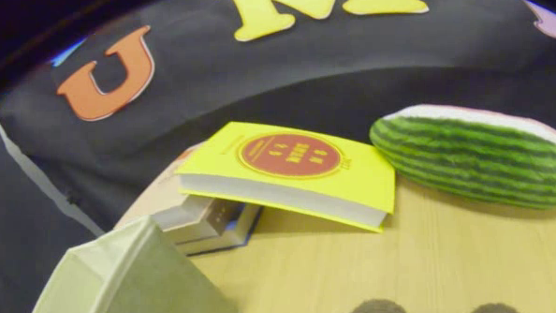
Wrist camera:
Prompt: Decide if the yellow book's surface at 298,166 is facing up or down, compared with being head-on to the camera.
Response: Up

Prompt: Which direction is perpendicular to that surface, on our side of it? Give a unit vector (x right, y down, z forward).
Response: (0.10, -0.84, -0.53)

